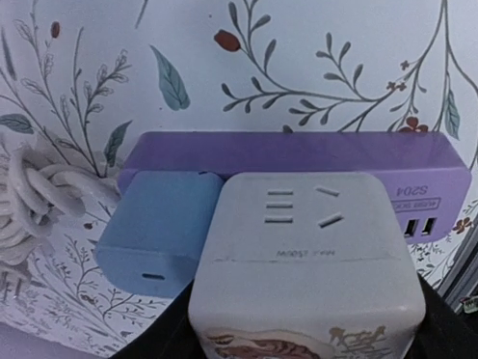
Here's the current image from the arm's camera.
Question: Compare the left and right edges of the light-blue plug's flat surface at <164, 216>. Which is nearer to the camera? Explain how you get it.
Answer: Normal (right, down, forward): [-0.12, -0.76, -0.64]
Result: right

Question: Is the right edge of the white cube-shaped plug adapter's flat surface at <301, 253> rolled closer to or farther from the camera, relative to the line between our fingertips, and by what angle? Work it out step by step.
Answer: Normal (right, down, forward): [-0.09, -0.83, -0.55]
Line between the fingertips: [0.98, 0.02, -0.20]
Result: farther by 1°

